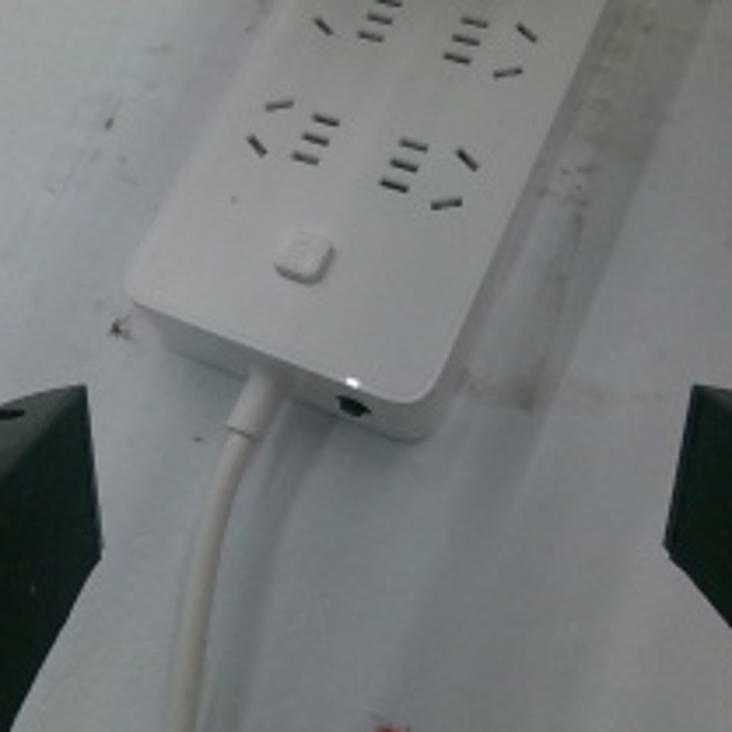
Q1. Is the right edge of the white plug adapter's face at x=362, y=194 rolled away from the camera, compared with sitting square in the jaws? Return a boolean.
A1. False

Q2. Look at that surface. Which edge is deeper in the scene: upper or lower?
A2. The upper edge.

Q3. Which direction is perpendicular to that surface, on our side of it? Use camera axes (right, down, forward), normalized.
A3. x=-0.08, y=-0.37, z=-0.92

